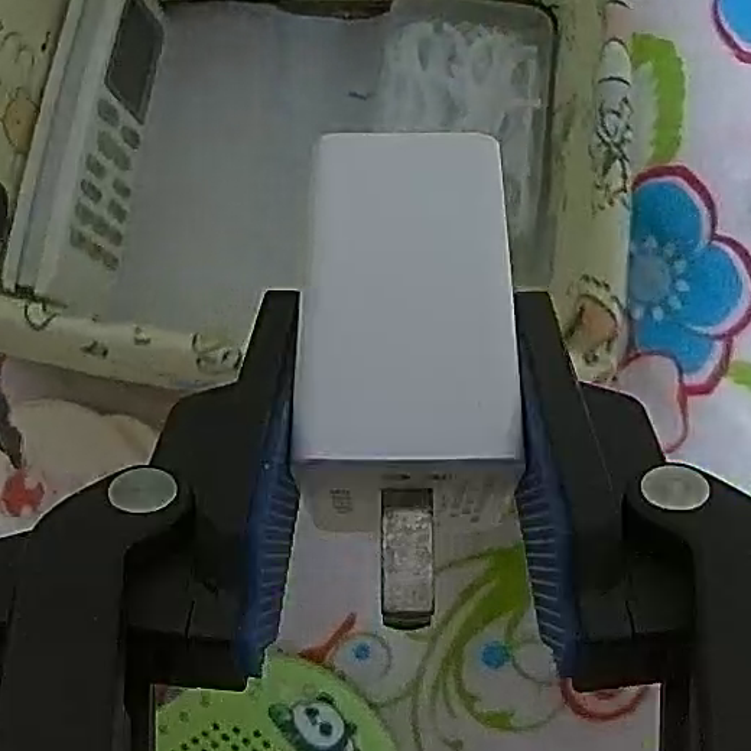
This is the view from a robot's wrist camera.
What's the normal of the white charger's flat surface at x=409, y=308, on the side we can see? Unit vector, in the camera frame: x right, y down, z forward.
(-0.01, -0.38, -0.93)
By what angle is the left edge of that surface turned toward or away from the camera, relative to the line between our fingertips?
0°
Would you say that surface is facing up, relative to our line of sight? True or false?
True
